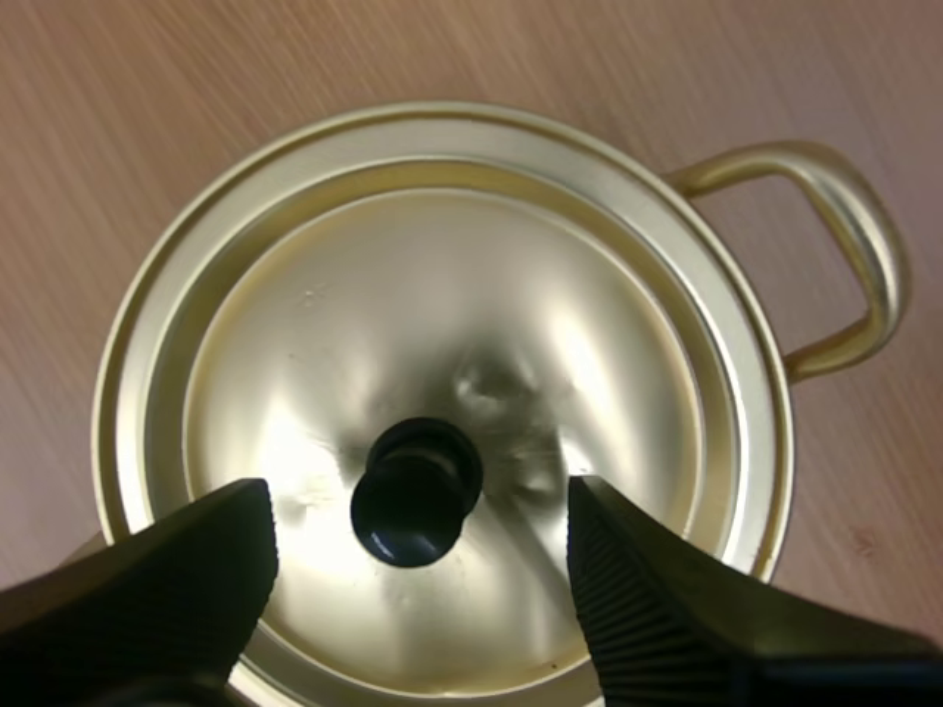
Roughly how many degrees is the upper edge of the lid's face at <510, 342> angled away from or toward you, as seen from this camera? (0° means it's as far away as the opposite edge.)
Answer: Toward me by 4 degrees
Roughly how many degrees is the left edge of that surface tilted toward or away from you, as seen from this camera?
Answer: 0 degrees
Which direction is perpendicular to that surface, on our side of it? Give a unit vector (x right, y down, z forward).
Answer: [-0.06, 0.09, -0.99]
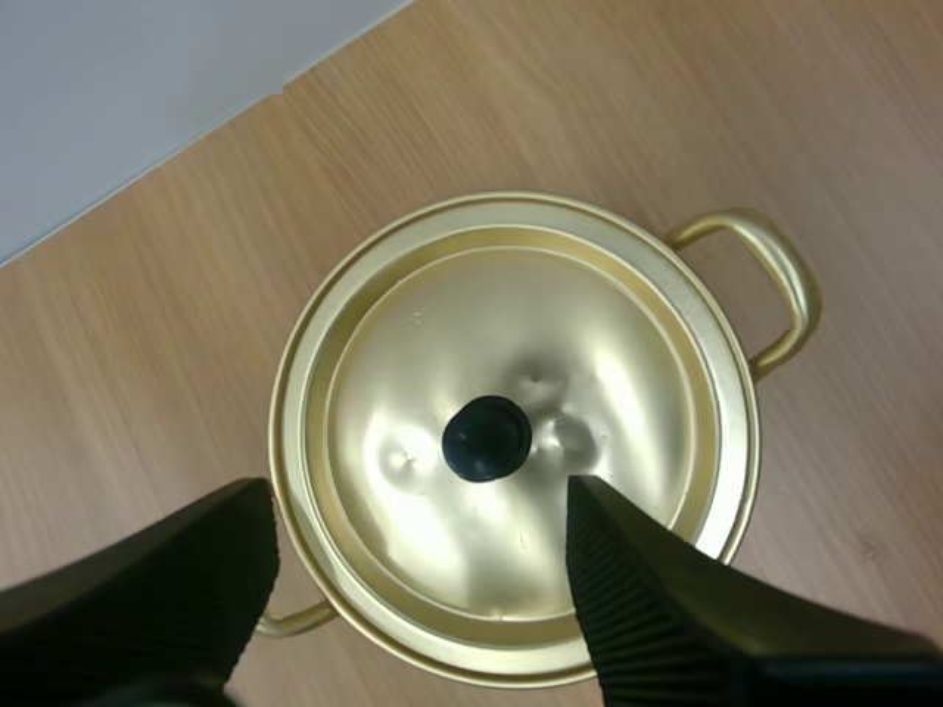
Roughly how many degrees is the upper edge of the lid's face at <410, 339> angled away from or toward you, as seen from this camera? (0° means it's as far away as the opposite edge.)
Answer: Away from me by 7 degrees
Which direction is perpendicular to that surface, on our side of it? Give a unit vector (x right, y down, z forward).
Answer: [-0.18, -0.09, -0.98]
